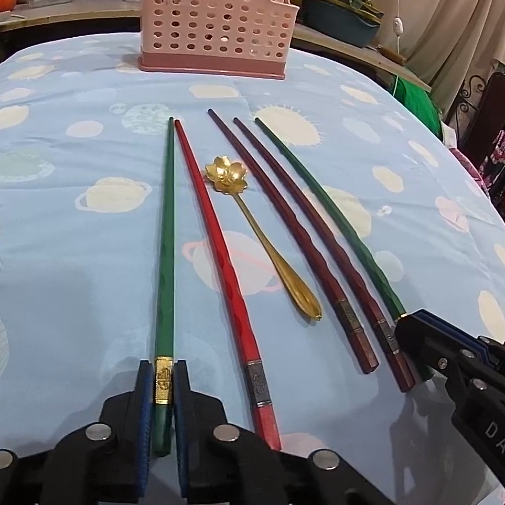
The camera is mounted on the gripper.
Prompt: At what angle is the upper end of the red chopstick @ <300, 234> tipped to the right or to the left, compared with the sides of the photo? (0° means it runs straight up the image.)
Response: 32 degrees left.

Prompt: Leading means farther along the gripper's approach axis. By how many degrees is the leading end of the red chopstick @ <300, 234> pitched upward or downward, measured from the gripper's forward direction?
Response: 42 degrees up.

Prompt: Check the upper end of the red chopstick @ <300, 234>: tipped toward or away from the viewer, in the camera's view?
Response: Away.

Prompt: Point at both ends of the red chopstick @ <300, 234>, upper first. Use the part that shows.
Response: <208, 109> and <373, 371>

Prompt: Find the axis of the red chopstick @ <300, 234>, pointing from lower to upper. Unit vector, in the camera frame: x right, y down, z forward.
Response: x=-0.39, y=-0.76, z=0.52

